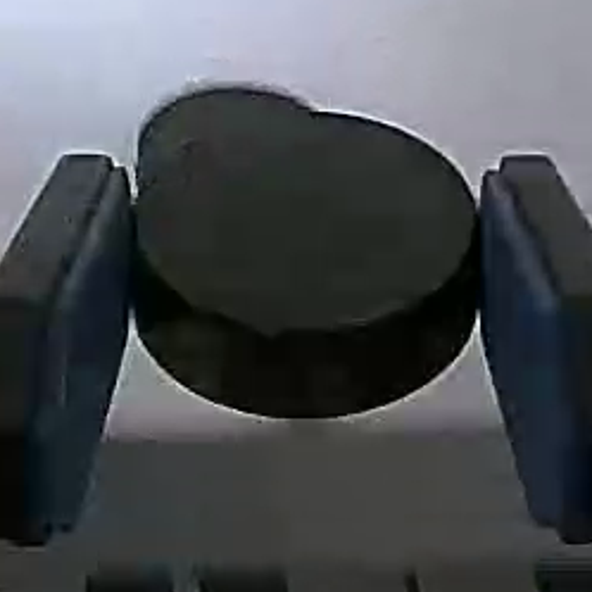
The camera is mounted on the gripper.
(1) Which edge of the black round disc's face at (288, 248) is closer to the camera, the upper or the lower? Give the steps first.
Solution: Normal (right, down, forward): (0.01, -0.73, -0.69)
Result: the lower edge
